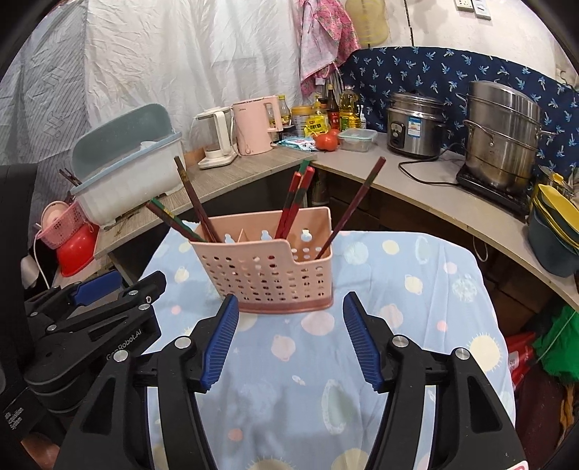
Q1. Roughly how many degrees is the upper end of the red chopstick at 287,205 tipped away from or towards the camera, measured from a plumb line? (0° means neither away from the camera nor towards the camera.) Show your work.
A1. Ends: upper 298,172; lower 276,238
Axis, lower to upper (right, down, forward): x=0.27, y=-0.73, z=-0.63
Up: x=-0.15, y=-0.78, z=-0.61
Result: 5 degrees towards

